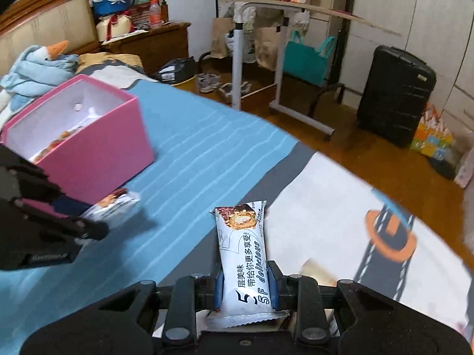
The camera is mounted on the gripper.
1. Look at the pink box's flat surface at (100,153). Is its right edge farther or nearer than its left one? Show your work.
Normal (right, down, forward): (0.75, 0.49, -0.45)
Result: Farther
